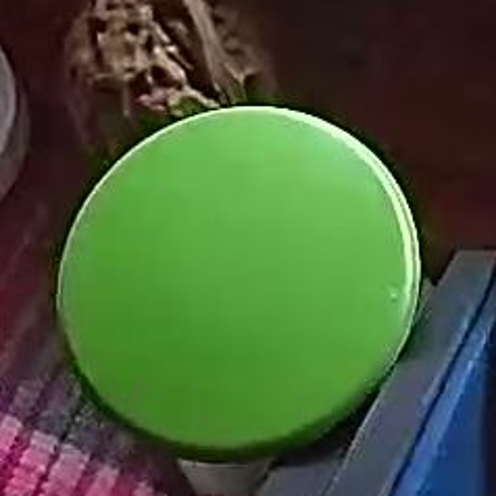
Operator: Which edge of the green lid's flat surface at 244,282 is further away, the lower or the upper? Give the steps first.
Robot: Normal (right, down, forward): [-0.26, -0.43, -0.86]
Result: upper
